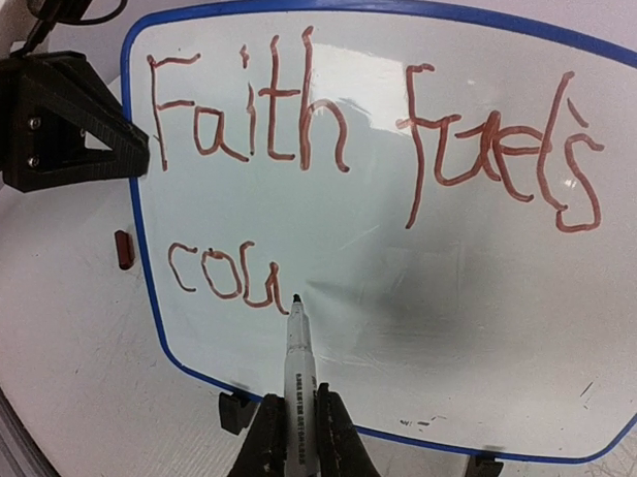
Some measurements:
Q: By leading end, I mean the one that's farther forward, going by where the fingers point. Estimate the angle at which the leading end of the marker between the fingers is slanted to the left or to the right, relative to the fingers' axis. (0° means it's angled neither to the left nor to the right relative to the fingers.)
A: 0 degrees
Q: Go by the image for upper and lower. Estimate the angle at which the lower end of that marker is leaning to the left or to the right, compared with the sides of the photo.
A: 0 degrees
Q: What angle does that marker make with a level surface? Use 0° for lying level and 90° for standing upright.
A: 32 degrees
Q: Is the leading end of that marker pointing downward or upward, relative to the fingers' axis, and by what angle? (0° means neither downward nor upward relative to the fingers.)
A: downward by 3 degrees
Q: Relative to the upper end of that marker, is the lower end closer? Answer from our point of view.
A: yes
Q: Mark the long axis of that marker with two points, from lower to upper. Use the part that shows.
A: column 300, row 476 and column 300, row 294
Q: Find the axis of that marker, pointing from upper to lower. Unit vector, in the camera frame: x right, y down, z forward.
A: (0.05, 0.42, -0.91)
